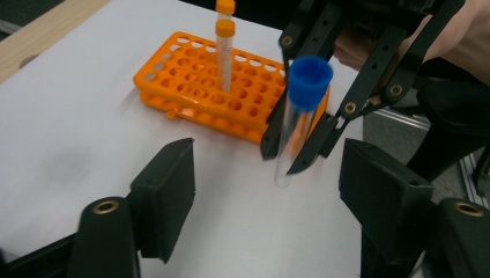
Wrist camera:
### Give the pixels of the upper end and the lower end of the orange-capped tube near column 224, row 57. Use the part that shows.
column 224, row 20 and column 224, row 92

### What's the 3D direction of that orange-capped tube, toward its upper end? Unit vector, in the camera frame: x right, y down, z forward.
(0.06, -0.64, -0.77)

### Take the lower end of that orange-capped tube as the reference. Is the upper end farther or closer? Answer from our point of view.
Closer

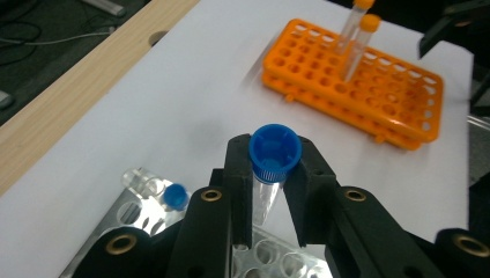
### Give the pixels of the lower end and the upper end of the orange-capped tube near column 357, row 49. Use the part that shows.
column 344, row 80 and column 373, row 14

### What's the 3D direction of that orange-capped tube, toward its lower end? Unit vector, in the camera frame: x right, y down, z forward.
(-0.01, 0.56, 0.83)

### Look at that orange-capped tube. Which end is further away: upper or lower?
Lower

